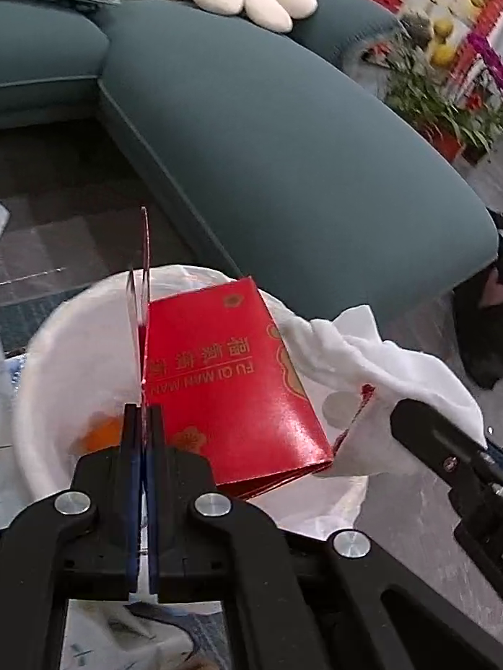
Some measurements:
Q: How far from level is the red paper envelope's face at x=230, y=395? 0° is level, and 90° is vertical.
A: 26 degrees
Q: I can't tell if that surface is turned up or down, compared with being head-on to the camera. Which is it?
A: up
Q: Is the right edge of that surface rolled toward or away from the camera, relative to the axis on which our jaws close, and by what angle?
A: toward by 14 degrees
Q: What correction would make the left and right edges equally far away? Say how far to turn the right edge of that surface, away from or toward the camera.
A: turn it away from the camera by 5 degrees
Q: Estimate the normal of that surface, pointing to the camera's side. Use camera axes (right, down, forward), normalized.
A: [-0.04, -0.62, -0.79]
